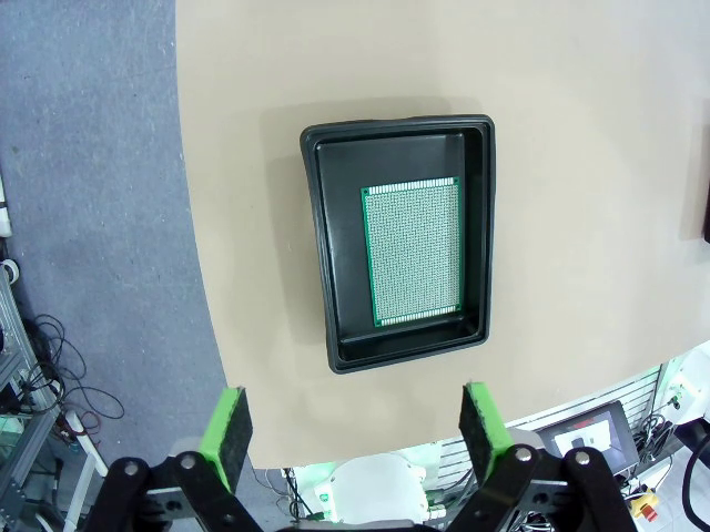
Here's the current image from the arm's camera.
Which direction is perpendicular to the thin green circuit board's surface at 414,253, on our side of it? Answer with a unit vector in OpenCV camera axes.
x=0.19, y=0.36, z=-0.91
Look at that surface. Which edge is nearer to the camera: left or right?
The left edge.
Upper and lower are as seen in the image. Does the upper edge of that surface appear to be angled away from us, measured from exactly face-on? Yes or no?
No.
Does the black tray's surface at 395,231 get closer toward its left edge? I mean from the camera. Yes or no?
Yes.
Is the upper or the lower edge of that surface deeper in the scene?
The lower edge.
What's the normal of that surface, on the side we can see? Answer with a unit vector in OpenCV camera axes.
x=0.20, y=0.36, z=-0.91
